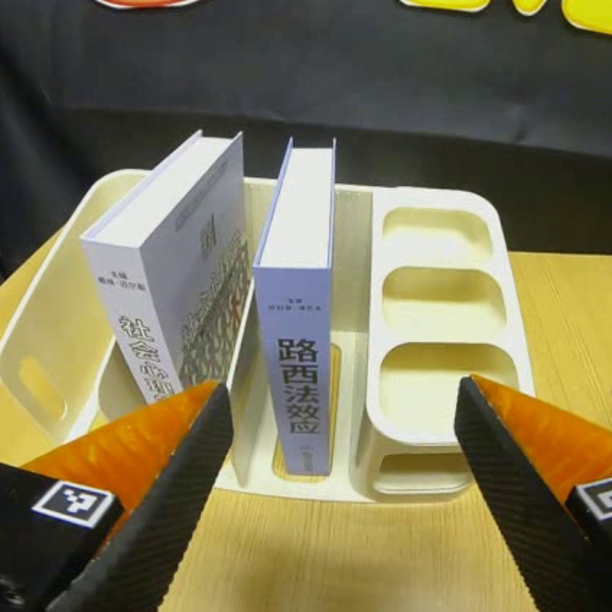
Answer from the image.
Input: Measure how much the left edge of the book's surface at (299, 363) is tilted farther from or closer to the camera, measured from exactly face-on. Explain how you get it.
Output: Normal (right, down, forward): (-0.04, 0.68, -0.73)
Result: 4 degrees farther from the camera
